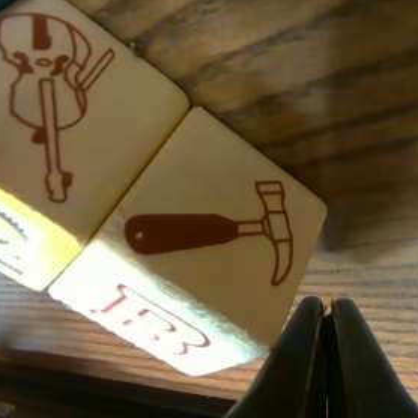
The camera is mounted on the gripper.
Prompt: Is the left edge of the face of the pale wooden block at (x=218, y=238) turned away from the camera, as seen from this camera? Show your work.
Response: Normal (right, down, forward): [0.33, -0.22, -0.92]
Result: no

